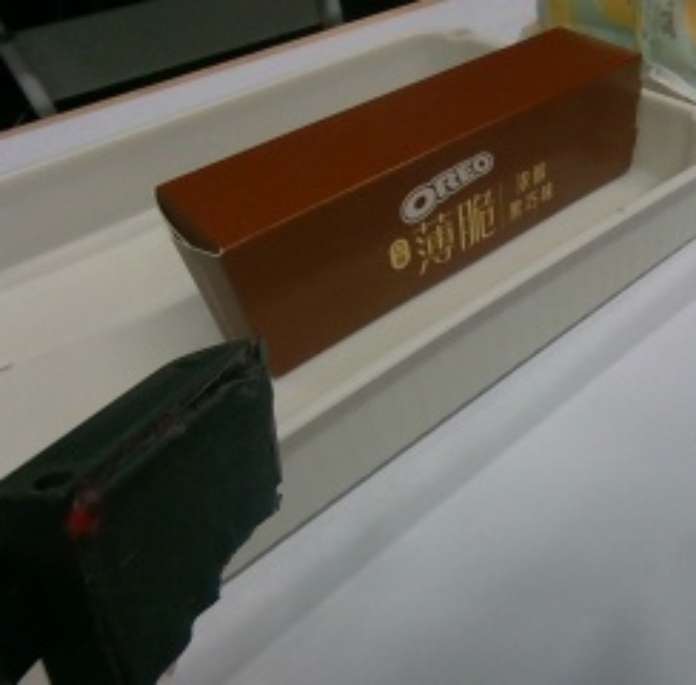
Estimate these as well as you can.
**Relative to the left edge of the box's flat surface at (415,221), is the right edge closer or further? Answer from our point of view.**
Further.

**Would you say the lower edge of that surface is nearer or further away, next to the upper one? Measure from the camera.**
Further away.

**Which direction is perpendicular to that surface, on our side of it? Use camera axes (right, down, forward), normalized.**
[0.50, 0.50, -0.70]

